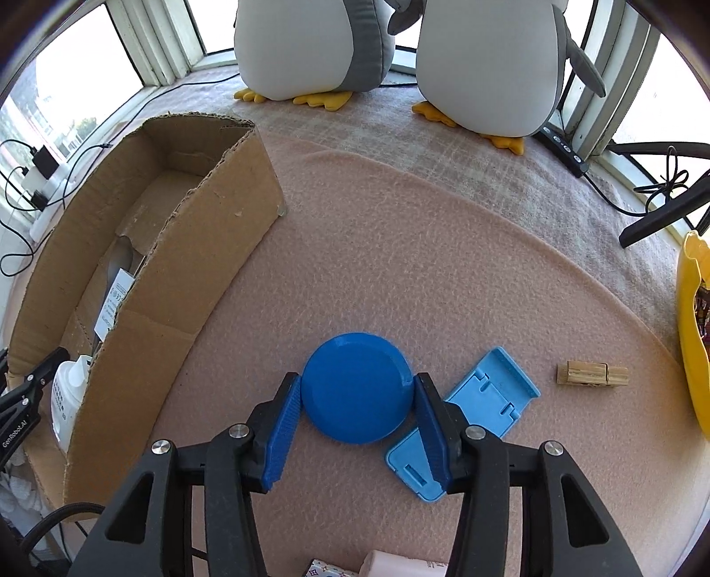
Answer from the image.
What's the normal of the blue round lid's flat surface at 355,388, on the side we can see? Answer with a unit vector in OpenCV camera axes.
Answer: (-0.05, -0.25, -0.97)
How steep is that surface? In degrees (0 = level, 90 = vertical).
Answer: 9 degrees.
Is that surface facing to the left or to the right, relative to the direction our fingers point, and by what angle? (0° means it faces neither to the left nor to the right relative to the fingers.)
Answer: Left by 3 degrees.
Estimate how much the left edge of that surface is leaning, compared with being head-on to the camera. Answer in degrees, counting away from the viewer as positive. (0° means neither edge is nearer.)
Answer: 3
